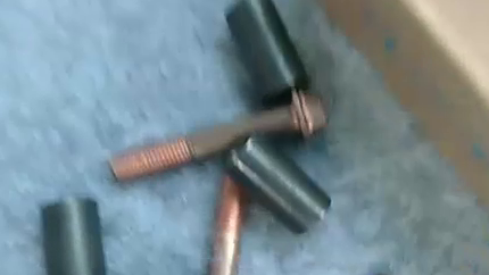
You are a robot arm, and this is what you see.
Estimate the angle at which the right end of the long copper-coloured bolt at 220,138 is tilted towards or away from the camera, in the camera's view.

8 deg towards the camera

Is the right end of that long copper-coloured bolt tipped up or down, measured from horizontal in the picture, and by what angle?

18 deg up

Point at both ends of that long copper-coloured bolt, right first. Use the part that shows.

322,105 and 113,172

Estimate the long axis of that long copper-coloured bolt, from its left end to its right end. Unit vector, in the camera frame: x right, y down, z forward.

[0.95, -0.31, -0.10]

